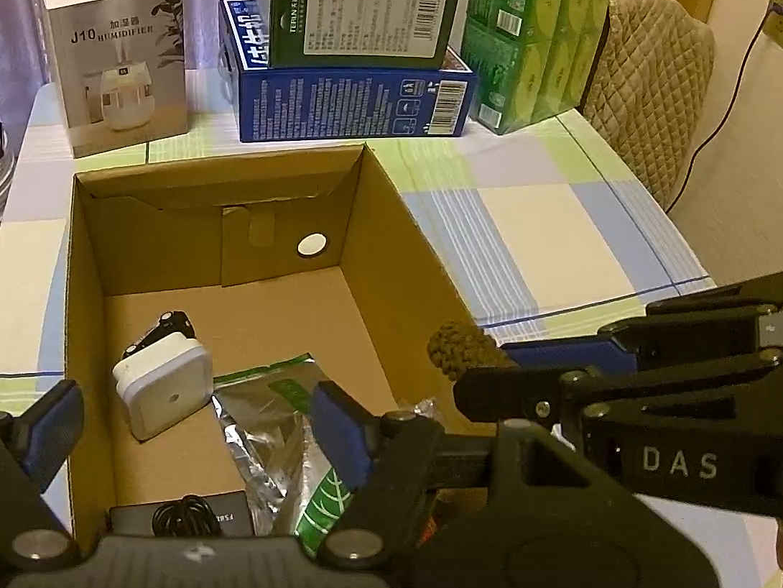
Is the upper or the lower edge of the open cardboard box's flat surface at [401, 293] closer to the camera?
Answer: Upper
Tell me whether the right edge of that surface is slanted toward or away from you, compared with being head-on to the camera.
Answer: Toward
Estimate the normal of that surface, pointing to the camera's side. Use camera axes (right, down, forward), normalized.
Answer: [-0.89, 0.15, -0.43]
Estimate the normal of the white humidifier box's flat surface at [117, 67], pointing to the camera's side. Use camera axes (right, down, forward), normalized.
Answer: [0.52, 0.73, -0.44]
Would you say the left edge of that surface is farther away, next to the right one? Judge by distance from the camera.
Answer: No
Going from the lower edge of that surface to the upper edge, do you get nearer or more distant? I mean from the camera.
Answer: Nearer
